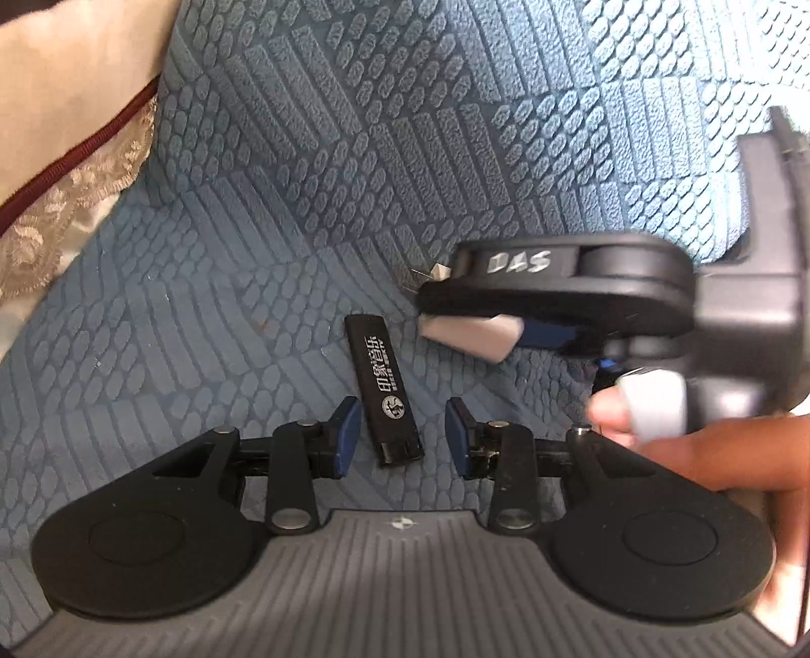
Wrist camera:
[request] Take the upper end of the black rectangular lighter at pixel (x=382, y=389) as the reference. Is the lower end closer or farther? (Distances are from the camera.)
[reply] Closer.
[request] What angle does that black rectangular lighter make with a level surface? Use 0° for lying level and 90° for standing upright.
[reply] 1 degree.
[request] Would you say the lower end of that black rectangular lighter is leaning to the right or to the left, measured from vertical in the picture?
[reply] To the right.
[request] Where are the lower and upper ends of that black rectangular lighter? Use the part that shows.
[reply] (x=402, y=466) and (x=362, y=311)
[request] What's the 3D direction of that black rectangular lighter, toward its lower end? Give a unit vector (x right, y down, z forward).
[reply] [0.25, 0.84, -0.48]
